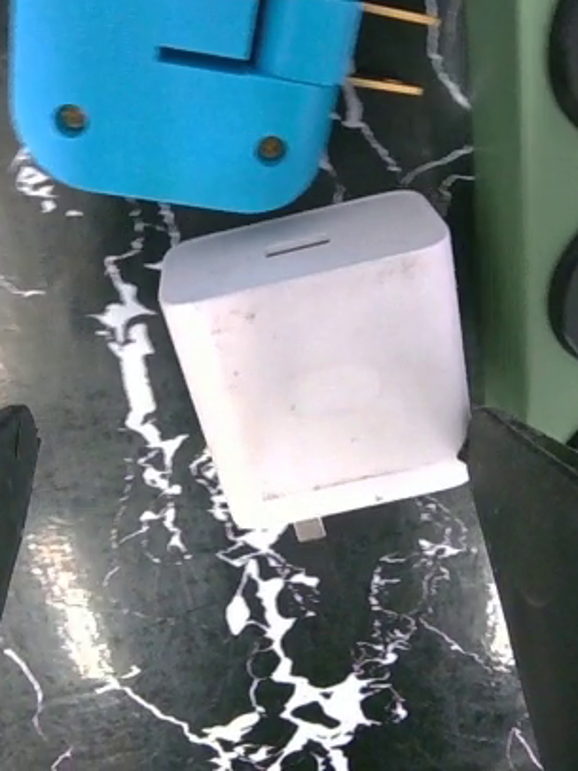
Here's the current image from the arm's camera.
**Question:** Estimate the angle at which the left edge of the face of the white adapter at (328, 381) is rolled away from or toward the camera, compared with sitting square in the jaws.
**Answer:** 2° toward.

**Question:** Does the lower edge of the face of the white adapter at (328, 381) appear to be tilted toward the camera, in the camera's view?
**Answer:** No.

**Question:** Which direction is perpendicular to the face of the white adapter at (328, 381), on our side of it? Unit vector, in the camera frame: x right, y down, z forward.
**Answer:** x=0.07, y=0.54, z=-0.84

